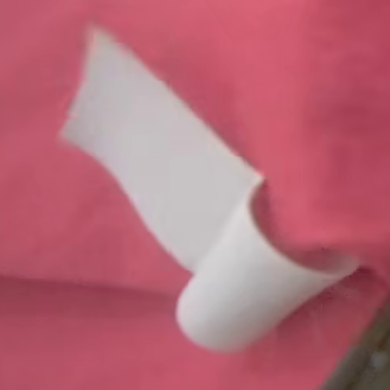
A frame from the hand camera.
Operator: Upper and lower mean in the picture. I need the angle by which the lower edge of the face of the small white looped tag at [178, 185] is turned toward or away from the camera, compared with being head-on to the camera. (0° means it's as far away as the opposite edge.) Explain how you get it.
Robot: Normal (right, down, forward): [-0.78, -0.01, -0.63]
Result: 2 degrees toward
